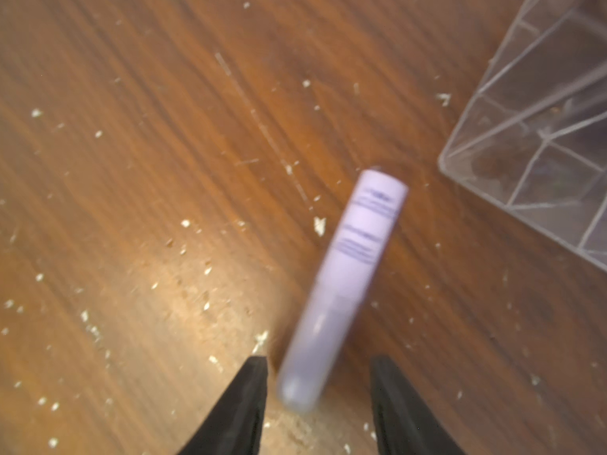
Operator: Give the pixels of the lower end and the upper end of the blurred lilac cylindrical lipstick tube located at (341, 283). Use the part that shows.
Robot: (290, 408) and (387, 174)
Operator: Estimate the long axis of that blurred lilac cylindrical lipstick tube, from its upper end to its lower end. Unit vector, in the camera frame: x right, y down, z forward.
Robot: x=-0.41, y=0.91, z=0.05
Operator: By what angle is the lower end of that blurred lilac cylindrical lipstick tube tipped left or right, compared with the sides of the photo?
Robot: 23° left
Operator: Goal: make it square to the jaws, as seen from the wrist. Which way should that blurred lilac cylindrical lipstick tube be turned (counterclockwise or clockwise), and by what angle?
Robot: turn it 26° counterclockwise
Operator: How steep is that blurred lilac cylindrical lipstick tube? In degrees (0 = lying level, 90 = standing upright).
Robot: 2°
